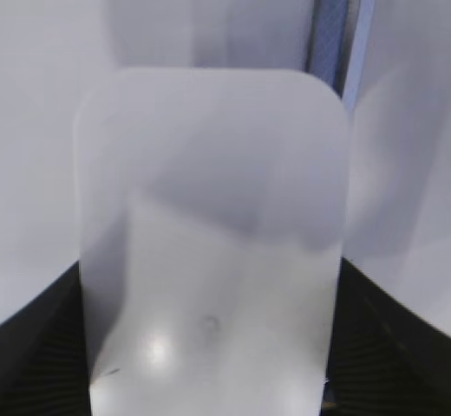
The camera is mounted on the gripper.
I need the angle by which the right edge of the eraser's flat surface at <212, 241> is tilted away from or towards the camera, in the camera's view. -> 2 deg away
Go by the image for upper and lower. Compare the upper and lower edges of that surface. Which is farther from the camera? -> lower
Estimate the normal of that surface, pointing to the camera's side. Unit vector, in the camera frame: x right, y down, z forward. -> (0.06, 0.23, -0.97)
